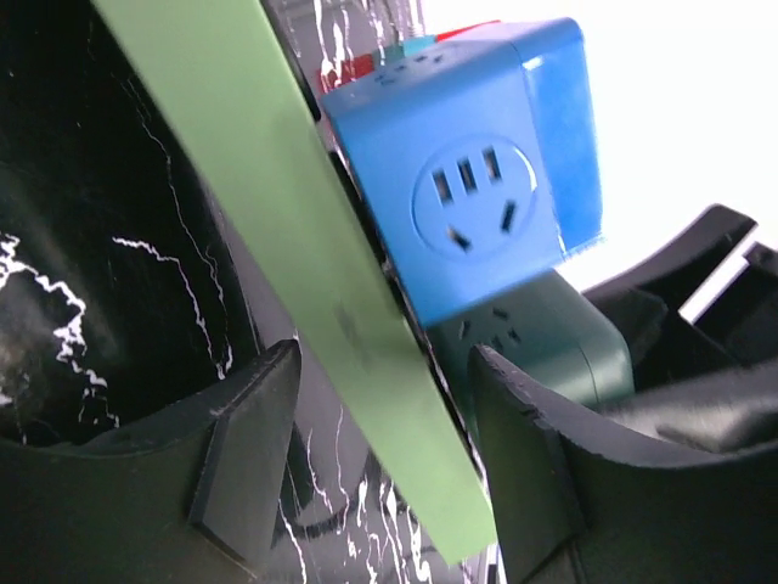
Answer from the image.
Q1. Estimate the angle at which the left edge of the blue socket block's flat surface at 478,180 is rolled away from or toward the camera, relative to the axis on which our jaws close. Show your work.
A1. Normal (right, down, forward): (0.17, 0.49, -0.86)
Line between the fingertips: (1.00, 0.01, 0.00)
Result: 10 degrees toward the camera

